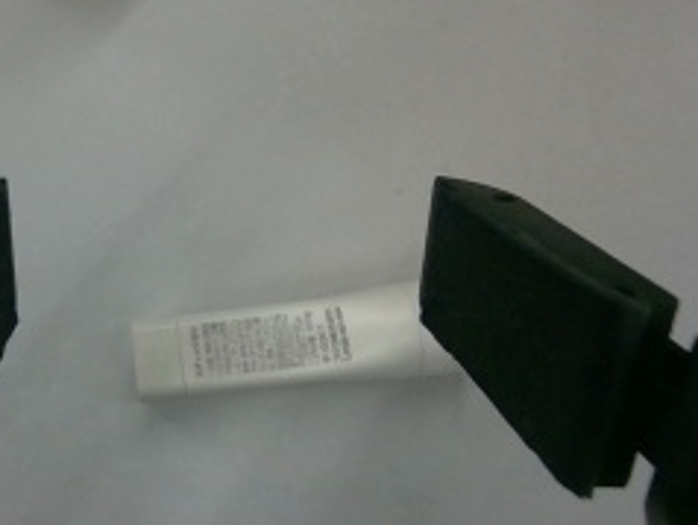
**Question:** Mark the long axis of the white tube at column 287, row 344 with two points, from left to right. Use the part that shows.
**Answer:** column 134, row 358 and column 451, row 328

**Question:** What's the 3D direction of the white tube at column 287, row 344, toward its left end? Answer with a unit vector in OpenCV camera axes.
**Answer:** (-0.96, 0.11, -0.25)

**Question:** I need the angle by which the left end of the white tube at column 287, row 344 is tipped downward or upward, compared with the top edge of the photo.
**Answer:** 5° downward.

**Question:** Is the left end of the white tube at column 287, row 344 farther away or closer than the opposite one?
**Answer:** Closer.

